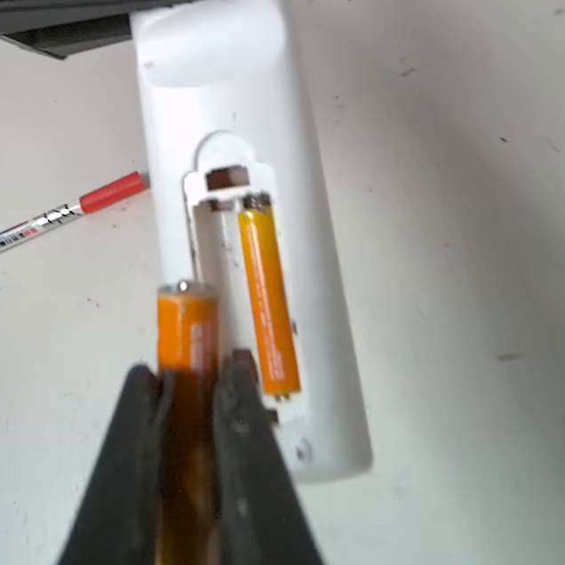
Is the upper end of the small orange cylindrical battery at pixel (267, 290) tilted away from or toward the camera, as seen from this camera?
toward
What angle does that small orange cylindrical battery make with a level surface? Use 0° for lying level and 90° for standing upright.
35°
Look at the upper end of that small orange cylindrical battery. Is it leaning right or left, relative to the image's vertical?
left
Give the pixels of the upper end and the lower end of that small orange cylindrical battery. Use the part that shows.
(251, 194) and (284, 396)
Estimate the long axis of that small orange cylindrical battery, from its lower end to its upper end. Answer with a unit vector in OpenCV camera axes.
[-0.16, -0.98, -0.13]
